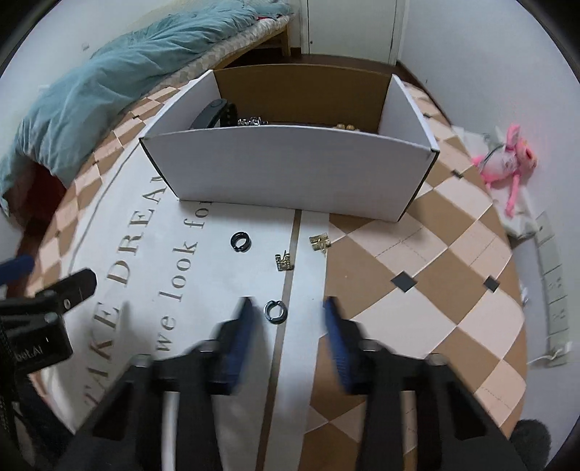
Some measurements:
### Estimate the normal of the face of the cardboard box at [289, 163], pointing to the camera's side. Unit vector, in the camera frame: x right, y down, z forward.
[-0.15, 0.87, -0.46]

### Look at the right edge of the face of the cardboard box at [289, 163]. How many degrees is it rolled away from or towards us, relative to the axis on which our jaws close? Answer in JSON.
{"direction": "towards", "degrees": 9}

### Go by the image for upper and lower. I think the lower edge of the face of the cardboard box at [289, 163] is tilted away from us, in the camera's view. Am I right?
yes

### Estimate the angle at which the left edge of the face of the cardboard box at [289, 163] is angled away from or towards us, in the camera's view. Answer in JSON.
{"direction": "away", "degrees": 12}

